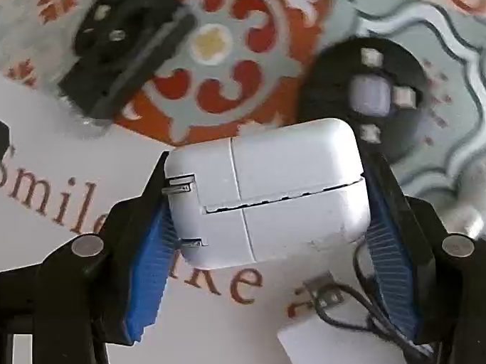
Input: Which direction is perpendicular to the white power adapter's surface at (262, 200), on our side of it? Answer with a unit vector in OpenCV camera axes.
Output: x=-0.14, y=0.06, z=-0.99
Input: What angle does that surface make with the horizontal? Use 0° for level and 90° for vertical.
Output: 6°.
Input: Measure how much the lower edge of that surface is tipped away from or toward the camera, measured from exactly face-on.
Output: Away from the camera by 6°.
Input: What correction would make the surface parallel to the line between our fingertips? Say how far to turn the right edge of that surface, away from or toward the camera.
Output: Turn it away from the camera by 5°.
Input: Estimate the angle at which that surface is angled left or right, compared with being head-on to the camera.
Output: Left by 6°.
